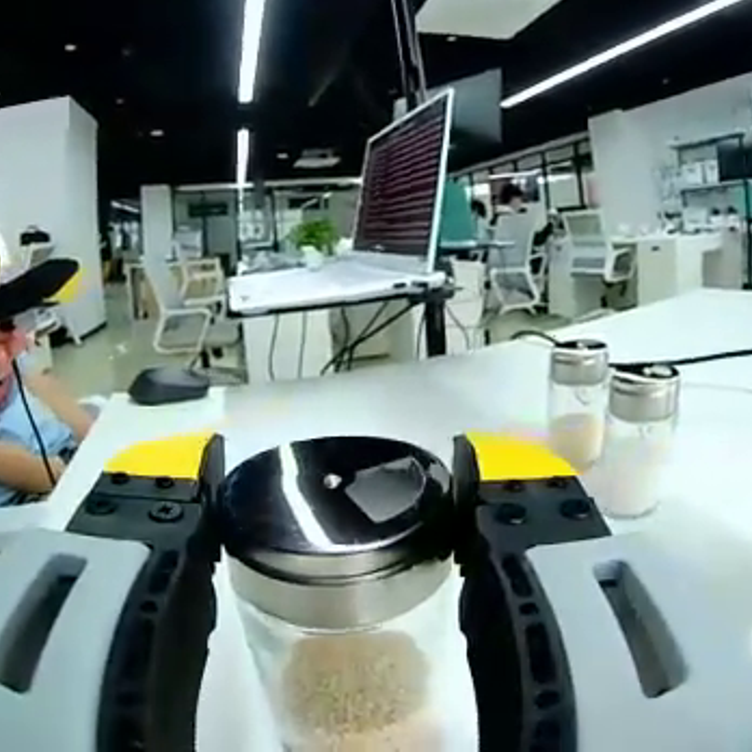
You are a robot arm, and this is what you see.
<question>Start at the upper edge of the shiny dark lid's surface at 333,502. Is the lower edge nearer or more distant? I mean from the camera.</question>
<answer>nearer</answer>
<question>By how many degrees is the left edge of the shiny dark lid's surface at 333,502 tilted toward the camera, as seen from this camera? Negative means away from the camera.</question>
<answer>-5</answer>
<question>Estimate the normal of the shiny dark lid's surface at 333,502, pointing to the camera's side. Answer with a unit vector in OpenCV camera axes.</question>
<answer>(-0.03, -0.90, -0.42)</answer>
